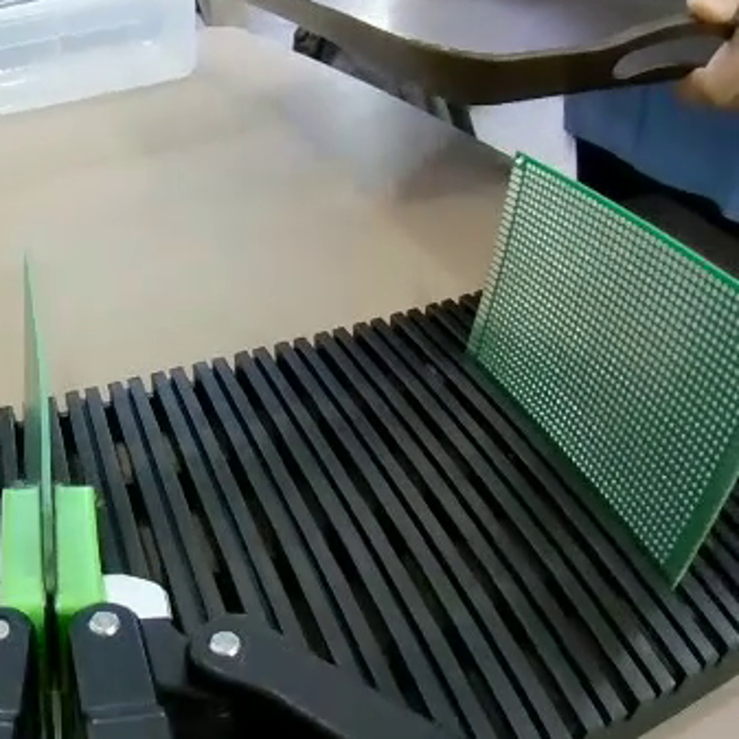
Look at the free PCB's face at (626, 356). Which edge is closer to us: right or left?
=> Right.
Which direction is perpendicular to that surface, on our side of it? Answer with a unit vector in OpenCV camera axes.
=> [-0.87, 0.05, -0.49]
